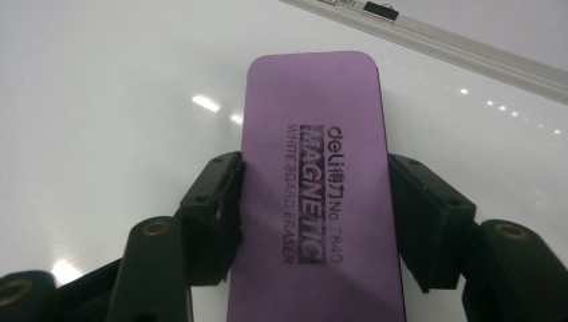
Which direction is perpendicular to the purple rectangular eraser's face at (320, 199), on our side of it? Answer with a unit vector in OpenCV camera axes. x=-0.10, y=-0.31, z=-0.94
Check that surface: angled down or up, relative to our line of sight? Up
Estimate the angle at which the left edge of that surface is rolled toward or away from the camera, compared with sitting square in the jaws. 6° away from the camera
